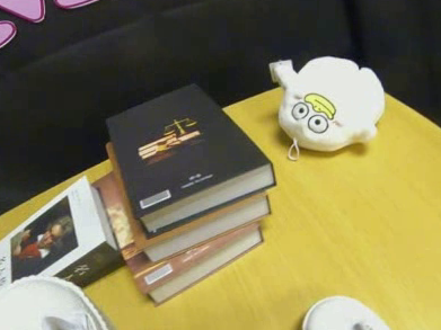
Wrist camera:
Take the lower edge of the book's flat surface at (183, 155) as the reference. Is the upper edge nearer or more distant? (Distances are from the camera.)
more distant
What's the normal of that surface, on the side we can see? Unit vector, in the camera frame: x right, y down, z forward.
[-0.22, -0.74, -0.63]
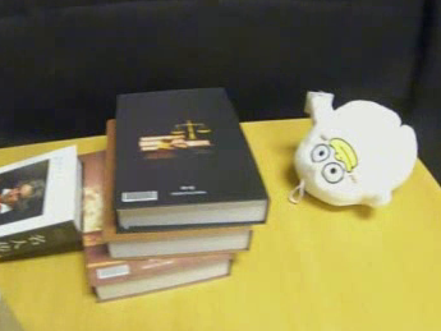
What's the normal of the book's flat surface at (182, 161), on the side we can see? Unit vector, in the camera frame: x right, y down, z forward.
[0.04, -0.79, -0.61]
